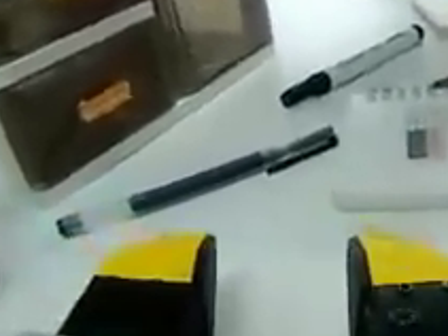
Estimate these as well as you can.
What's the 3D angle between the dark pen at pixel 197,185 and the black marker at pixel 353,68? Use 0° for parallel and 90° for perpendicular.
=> 15 degrees.
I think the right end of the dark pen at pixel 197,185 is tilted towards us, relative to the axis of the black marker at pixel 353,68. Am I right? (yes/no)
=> Yes.
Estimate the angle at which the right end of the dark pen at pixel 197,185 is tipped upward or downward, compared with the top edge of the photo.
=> Up by 19 degrees.
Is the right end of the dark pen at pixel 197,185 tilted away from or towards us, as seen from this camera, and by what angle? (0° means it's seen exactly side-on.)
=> 0 degrees.
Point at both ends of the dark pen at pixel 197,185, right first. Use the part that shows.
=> 336,133 and 56,227
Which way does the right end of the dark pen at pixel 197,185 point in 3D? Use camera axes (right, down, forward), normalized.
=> x=0.94, y=-0.34, z=0.07
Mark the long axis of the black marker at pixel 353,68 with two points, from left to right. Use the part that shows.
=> 280,102 and 424,32
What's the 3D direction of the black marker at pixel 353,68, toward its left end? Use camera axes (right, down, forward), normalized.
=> x=-0.86, y=0.42, z=-0.30
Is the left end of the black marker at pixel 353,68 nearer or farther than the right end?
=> Nearer.
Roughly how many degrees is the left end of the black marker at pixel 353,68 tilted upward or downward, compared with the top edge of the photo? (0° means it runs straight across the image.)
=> Down by 26 degrees.
